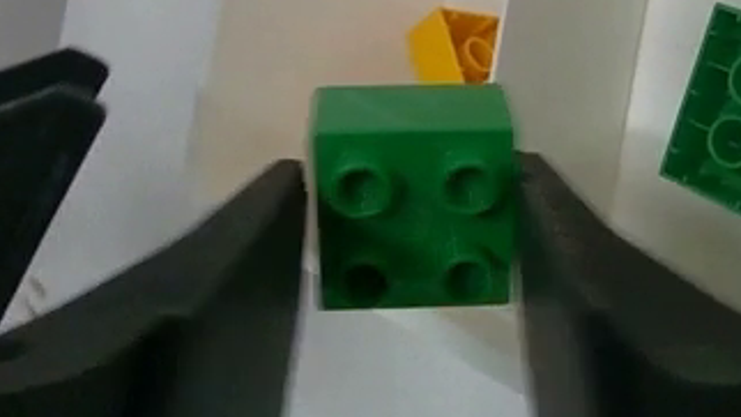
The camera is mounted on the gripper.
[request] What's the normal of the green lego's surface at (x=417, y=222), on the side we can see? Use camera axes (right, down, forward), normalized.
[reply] x=-0.02, y=0.42, z=-0.91
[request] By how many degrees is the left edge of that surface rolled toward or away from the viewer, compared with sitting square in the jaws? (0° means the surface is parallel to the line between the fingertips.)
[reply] Toward by 3 degrees
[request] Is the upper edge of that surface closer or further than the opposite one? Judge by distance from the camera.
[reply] Closer
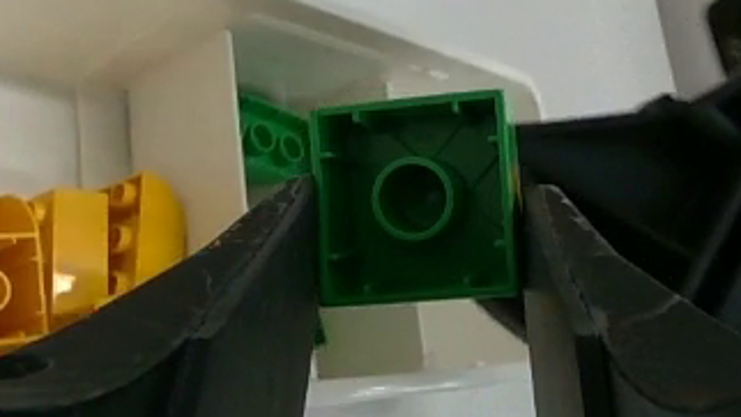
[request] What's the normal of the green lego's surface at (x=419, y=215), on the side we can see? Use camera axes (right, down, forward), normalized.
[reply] x=-0.22, y=-0.04, z=-0.97
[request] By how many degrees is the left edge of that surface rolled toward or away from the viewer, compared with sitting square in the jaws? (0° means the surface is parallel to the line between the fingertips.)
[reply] Away by 6 degrees
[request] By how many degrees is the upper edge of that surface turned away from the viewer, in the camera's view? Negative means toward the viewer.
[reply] 2
